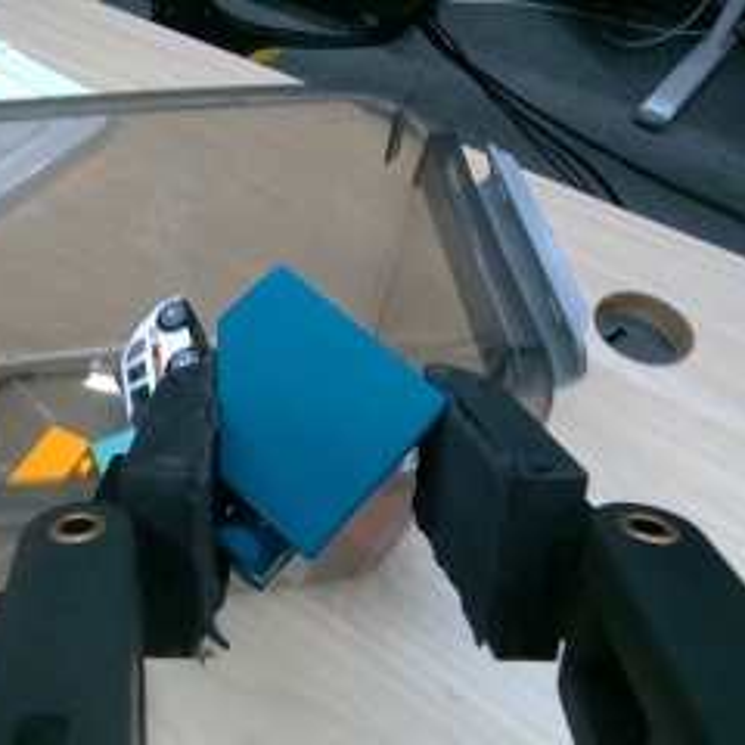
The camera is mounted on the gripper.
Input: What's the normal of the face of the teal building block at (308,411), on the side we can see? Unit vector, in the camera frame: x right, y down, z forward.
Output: [0.01, -0.29, -0.96]
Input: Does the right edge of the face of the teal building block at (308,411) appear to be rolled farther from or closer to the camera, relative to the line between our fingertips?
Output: closer
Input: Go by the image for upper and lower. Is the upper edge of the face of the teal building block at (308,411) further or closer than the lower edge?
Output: further
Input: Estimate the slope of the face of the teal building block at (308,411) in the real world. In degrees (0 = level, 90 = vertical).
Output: 20°
